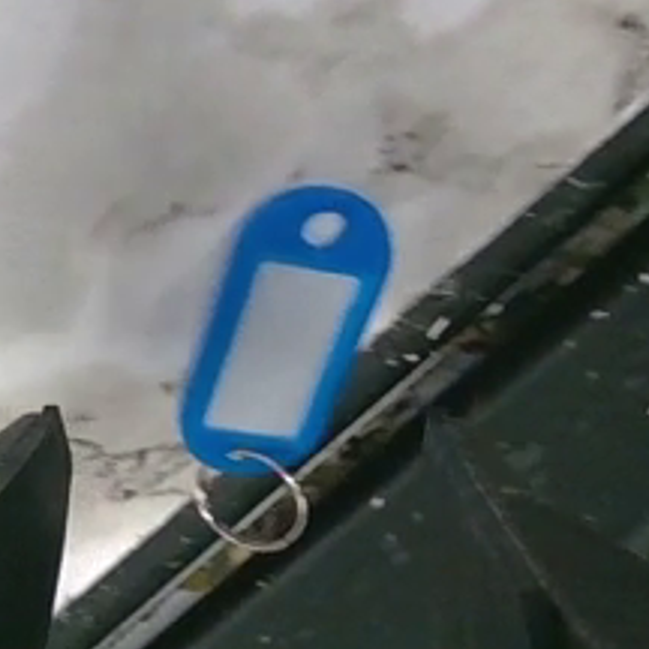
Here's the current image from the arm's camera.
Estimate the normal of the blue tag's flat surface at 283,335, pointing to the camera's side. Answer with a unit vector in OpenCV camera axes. x=0.13, y=0.59, z=-0.80
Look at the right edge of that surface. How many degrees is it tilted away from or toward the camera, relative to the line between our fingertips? 6° away
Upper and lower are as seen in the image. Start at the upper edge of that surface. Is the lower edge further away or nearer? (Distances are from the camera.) further away
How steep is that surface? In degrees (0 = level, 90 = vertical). 1°
